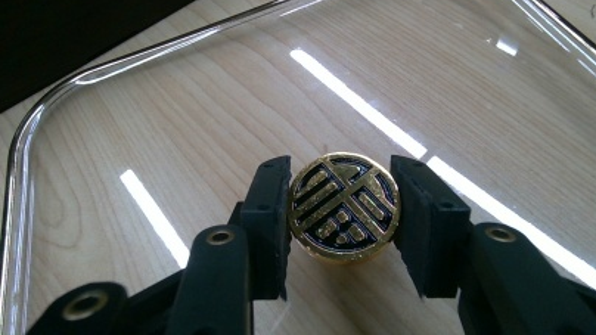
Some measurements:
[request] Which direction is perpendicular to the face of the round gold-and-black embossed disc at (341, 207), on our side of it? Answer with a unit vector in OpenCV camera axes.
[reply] [-0.13, -0.39, -0.91]
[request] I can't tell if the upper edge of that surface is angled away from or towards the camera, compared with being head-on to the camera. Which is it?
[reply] Away.
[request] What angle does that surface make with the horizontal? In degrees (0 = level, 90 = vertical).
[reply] 2 degrees.
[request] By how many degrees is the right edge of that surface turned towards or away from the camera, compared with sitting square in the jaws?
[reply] 6 degrees towards.
